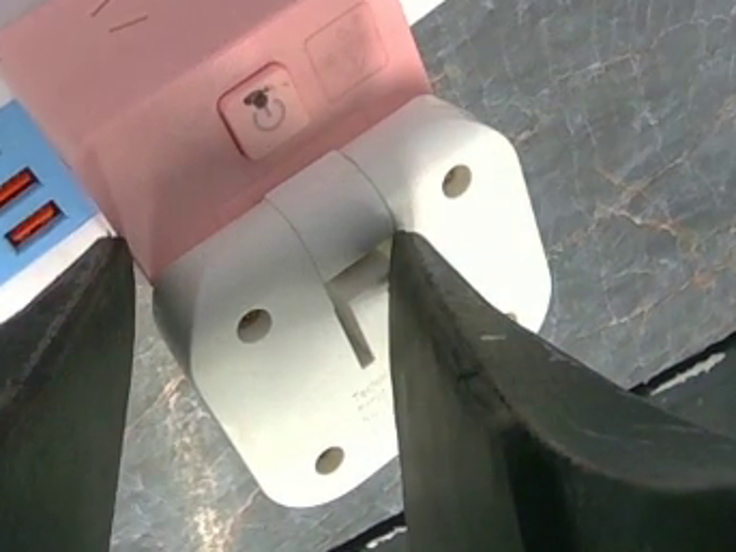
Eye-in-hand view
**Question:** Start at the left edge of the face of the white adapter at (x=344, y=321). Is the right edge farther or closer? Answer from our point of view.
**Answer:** farther

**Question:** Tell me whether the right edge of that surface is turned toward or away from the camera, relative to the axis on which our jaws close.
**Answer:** away

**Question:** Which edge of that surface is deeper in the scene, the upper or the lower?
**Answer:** lower

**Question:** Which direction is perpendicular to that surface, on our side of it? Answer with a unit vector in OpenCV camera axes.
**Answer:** x=0.52, y=0.45, z=-0.73

